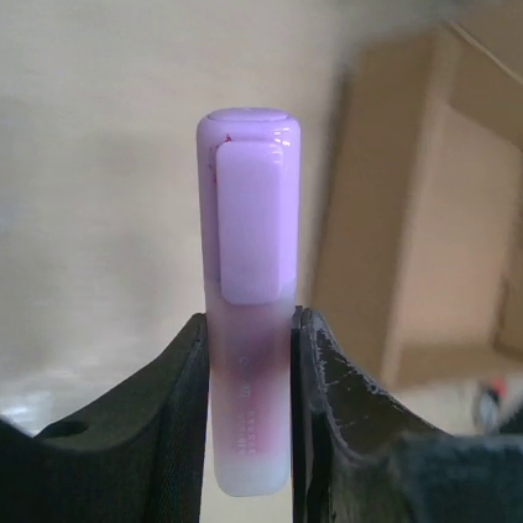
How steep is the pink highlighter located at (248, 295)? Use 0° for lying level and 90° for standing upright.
16°

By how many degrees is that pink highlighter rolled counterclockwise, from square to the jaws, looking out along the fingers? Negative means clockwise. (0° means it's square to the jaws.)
0

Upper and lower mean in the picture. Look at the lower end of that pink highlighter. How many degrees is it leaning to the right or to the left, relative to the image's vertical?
to the right by 1°

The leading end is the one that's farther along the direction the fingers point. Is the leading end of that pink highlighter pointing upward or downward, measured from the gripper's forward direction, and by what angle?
upward by 67°

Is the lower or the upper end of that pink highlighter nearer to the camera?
the upper end

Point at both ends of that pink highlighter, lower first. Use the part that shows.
(253, 495) and (244, 109)

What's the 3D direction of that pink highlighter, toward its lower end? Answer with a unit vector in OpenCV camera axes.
(0.01, 0.88, 0.48)

